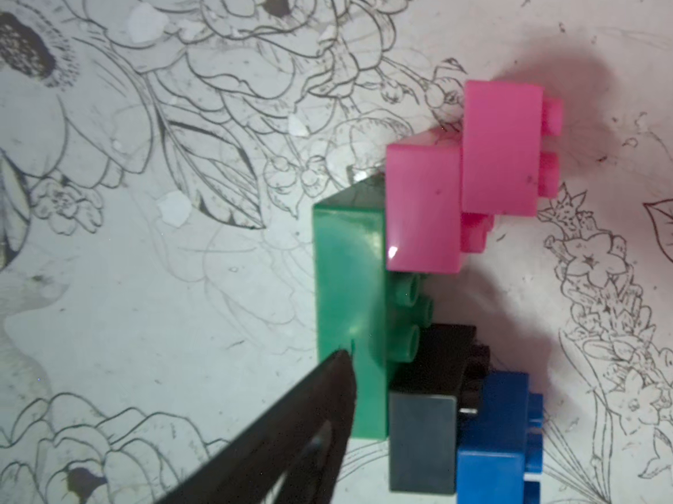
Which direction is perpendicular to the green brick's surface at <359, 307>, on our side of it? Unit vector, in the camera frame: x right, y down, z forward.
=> x=-0.44, y=0.37, z=-0.82
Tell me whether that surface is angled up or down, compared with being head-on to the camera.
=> Down.
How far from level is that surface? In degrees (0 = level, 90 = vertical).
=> 1°.
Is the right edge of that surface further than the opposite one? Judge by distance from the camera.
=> No.
